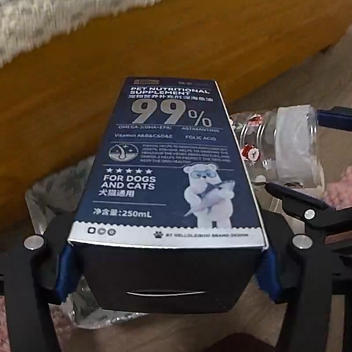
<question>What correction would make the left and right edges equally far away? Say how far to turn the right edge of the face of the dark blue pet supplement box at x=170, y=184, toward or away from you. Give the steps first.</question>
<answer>Normal (right, down, forward): x=0.03, y=-0.71, z=-0.70
Result: Turn it toward me by 1°</answer>
